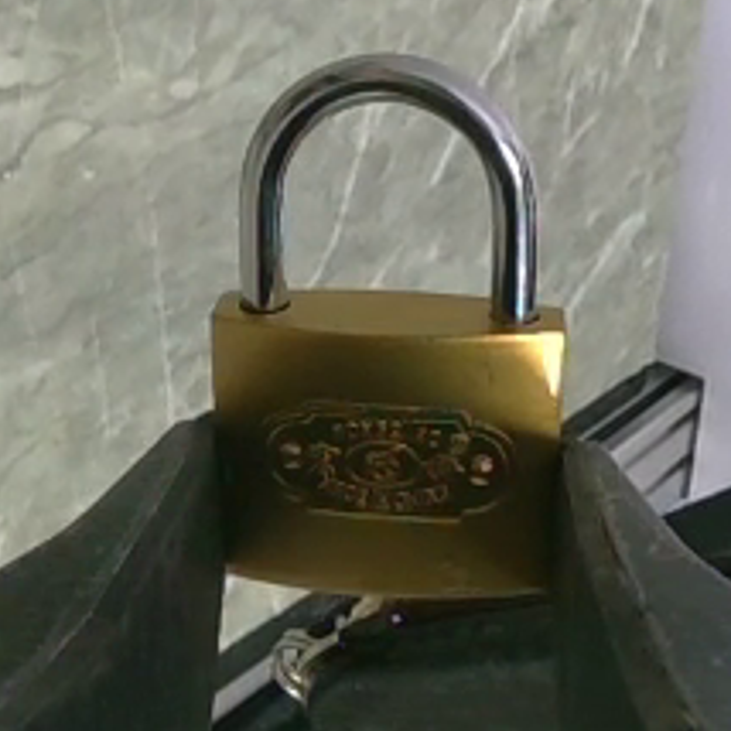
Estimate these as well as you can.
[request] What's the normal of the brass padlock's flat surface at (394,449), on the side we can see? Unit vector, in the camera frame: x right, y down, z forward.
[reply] (-0.09, 0.40, -0.91)
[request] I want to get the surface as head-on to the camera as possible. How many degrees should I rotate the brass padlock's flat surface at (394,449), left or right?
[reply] Turn it right by 4°.
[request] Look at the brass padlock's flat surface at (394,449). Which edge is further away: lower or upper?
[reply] Lower.
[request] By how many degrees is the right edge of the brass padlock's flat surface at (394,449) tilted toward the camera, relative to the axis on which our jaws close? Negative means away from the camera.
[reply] 1
